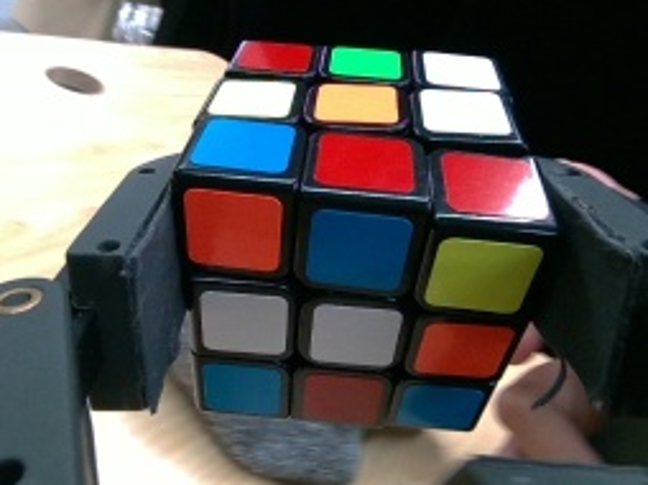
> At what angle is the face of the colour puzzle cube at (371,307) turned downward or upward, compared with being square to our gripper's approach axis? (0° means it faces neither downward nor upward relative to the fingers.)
8 degrees downward
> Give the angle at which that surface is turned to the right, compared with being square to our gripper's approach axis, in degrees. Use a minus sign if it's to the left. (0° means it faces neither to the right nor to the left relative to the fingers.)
-9
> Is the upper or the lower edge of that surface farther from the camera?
the lower edge
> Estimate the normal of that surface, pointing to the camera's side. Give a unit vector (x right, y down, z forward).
(-0.11, 0.53, -0.84)
